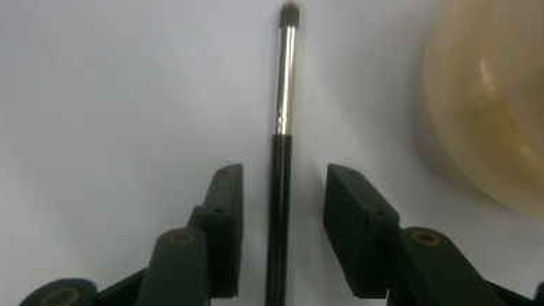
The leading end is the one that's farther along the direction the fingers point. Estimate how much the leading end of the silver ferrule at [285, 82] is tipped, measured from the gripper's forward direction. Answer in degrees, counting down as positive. -71
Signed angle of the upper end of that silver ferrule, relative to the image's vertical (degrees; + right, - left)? 3
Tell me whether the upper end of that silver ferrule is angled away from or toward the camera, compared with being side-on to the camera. away
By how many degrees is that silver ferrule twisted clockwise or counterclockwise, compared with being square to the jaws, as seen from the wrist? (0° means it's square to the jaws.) 3° clockwise
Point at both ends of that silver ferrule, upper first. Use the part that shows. [288, 27] and [283, 133]
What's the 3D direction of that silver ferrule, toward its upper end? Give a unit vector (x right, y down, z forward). (0.05, -1.00, 0.07)
